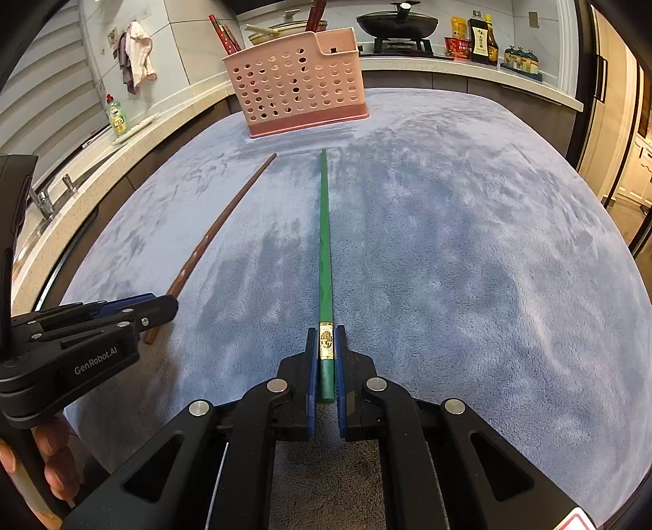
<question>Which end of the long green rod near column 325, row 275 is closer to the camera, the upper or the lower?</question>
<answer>lower</answer>
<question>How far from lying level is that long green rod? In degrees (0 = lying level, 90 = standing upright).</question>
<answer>1 deg</answer>
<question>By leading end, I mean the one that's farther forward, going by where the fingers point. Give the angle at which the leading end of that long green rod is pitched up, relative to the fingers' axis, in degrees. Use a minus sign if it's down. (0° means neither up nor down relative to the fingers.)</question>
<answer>36</answer>
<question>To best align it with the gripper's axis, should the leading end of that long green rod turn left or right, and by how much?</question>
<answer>turn it right by 1 deg</answer>
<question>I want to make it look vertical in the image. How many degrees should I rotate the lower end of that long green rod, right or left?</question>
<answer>turn it left by 1 deg</answer>
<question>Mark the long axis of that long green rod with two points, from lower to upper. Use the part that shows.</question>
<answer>column 327, row 401 and column 323, row 149</answer>
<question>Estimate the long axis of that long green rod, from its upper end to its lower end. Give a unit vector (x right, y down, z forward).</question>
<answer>(0.01, 0.75, -0.66)</answer>
